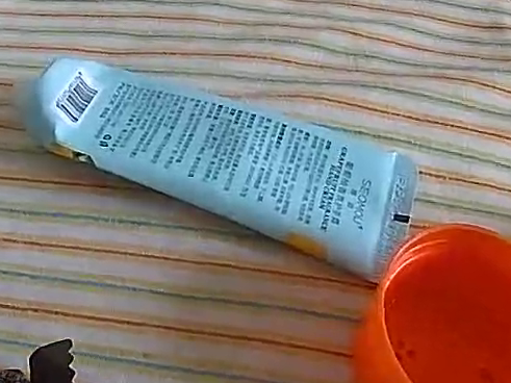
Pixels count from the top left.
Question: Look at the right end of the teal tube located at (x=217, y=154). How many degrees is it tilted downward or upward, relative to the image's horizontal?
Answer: down by 21°

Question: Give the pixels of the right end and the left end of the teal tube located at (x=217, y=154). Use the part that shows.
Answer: (x=407, y=232) and (x=23, y=86)

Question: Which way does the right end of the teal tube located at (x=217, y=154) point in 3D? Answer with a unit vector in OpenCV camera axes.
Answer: x=0.93, y=0.36, z=-0.03

